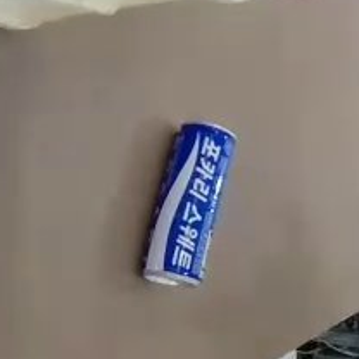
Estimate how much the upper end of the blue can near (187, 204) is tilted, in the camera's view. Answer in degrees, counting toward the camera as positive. -13
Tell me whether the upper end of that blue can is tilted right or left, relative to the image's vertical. right
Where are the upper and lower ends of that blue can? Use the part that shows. (210, 124) and (168, 285)
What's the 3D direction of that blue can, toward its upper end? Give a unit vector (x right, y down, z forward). x=0.25, y=-0.93, z=0.26
